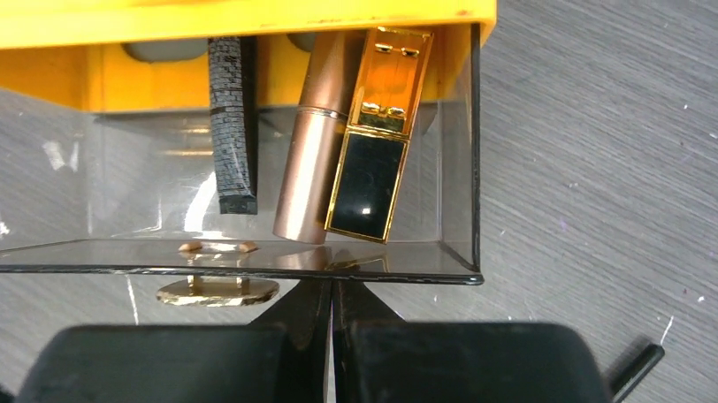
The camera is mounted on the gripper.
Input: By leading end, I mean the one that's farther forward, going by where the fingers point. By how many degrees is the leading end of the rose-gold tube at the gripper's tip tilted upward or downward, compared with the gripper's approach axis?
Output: Upward by 48°.
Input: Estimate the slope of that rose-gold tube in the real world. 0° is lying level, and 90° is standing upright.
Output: 4°.
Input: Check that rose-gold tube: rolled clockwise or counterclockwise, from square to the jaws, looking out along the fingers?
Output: Clockwise.
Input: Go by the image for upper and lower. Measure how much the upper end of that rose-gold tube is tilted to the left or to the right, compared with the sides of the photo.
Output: To the right by 11°.
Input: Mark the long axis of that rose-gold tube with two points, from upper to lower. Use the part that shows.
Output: (339, 26) and (296, 240)
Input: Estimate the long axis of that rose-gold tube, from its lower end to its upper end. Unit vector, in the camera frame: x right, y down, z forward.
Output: (0.21, -0.97, -0.08)
